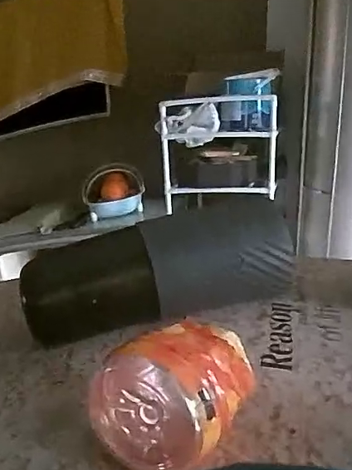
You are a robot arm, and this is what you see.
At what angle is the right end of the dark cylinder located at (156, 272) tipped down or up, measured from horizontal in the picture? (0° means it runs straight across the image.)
15° up.
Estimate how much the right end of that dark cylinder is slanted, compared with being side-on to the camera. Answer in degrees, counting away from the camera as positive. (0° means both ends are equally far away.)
3
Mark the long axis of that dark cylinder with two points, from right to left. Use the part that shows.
(292, 243) and (23, 316)
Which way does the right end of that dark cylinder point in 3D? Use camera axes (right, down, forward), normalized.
x=0.97, y=-0.23, z=0.10
